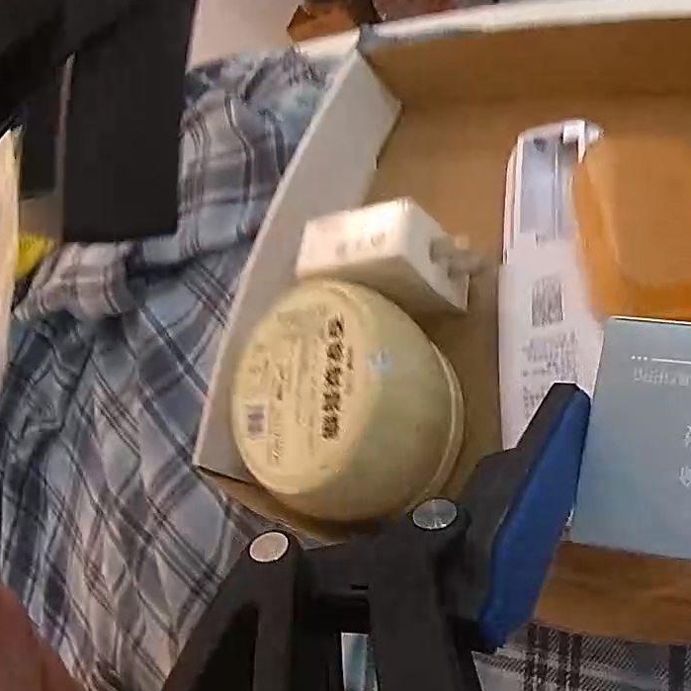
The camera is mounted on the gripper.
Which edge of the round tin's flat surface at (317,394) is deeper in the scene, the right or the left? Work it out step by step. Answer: Normal (right, down, forward): [-0.62, -0.35, -0.70]
Result: left
